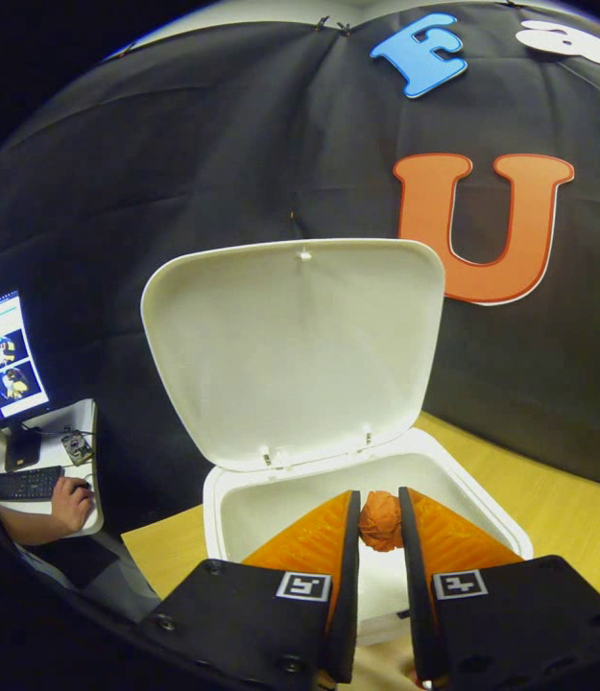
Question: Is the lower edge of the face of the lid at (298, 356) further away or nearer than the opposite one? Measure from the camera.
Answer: further away

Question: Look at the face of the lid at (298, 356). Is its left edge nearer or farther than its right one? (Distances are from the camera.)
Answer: nearer

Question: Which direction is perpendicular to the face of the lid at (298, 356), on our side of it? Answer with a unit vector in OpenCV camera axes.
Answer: x=0.21, y=0.42, z=-0.88

